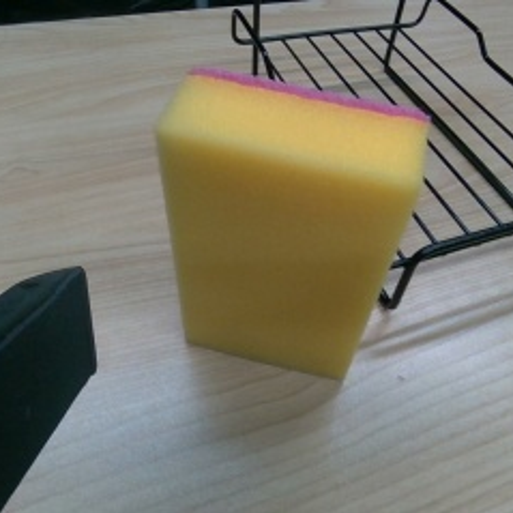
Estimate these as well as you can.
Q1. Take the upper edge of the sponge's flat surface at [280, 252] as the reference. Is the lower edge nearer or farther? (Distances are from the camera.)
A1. farther

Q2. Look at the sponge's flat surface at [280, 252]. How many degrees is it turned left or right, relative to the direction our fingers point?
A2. left by 15 degrees

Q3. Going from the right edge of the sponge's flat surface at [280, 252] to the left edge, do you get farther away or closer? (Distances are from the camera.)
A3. farther away

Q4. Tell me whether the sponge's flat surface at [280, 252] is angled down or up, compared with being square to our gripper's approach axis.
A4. down

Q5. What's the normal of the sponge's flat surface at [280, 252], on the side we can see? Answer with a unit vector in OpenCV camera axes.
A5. [-0.25, 0.74, -0.63]

